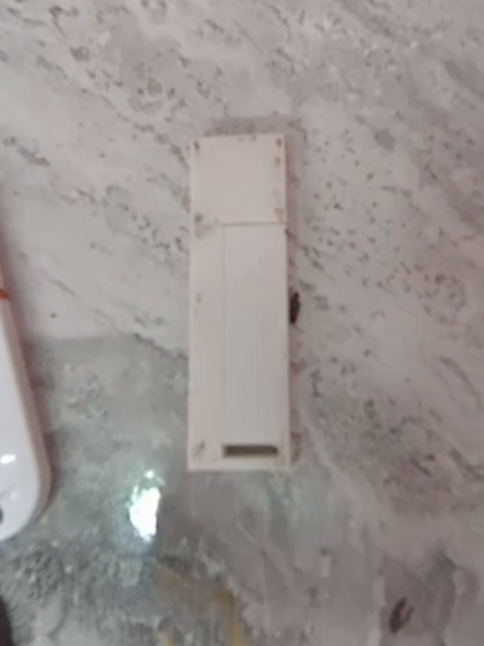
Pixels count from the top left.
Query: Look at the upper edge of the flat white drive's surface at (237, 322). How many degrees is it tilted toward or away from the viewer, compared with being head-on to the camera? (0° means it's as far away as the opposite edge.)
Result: 5° away.
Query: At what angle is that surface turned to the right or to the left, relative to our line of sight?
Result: 11° left.
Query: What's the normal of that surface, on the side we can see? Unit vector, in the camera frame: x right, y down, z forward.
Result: (-0.19, -0.08, -0.98)
